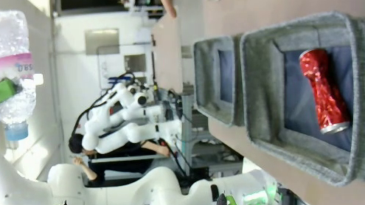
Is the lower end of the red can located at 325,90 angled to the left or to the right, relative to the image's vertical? Right.
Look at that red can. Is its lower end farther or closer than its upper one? Closer.
